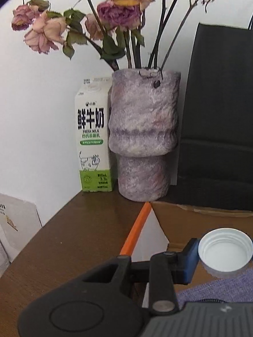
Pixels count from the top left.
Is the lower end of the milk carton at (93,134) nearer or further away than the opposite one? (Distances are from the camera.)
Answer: Further away.
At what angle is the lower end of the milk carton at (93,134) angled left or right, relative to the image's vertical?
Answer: Right by 1 degree.
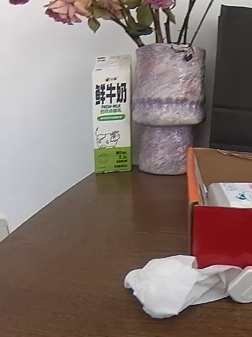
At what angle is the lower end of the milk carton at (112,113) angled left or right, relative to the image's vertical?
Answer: Right by 1 degree.
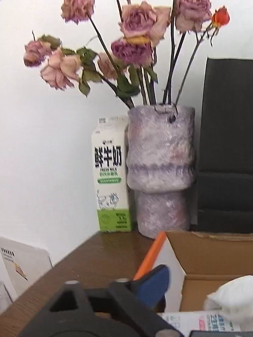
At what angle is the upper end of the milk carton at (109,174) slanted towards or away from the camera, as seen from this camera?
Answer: Towards the camera by 7 degrees.
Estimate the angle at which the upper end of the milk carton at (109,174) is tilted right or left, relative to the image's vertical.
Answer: Left by 4 degrees.
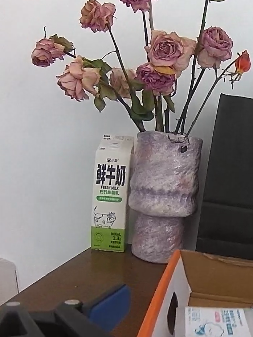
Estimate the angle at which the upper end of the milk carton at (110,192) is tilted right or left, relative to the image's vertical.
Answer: Right by 4 degrees.
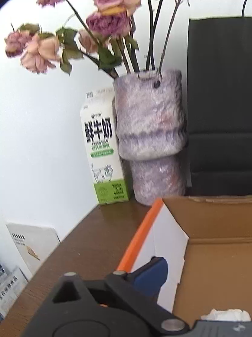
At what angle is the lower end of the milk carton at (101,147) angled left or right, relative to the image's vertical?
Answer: Right by 10 degrees.
